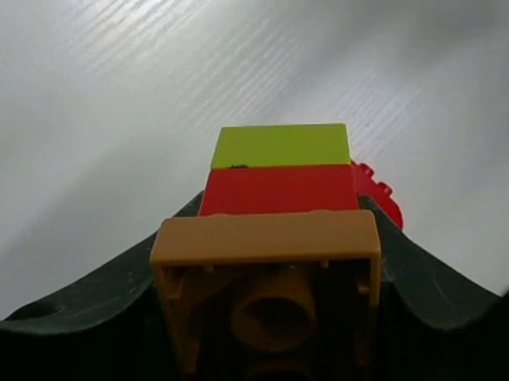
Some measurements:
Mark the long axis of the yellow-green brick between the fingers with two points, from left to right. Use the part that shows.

(211, 148) and (349, 144)

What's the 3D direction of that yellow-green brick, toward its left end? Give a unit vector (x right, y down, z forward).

x=-0.99, y=0.01, z=0.15

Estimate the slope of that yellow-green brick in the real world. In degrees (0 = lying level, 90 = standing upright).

26°

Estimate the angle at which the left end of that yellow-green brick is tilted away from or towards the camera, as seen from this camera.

Away from the camera by 6°

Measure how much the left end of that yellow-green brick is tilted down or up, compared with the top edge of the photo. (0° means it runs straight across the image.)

Down by 1°

